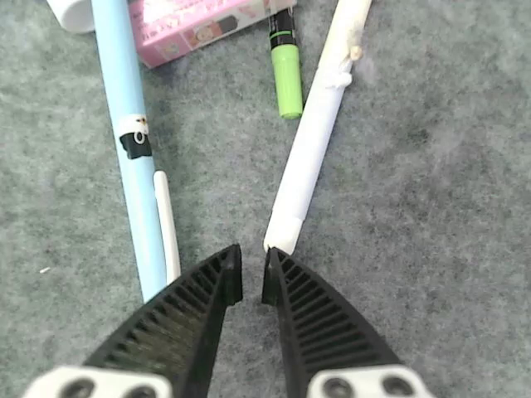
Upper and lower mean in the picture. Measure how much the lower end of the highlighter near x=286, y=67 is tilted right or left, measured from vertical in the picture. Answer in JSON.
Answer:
{"direction": "right", "degrees": 7}
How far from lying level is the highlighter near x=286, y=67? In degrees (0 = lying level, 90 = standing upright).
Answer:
4°
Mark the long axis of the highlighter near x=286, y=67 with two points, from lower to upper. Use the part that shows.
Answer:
x=293, y=119 and x=279, y=9
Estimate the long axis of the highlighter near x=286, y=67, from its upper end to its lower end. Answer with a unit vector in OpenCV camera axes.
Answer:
(0.12, 0.99, 0.00)
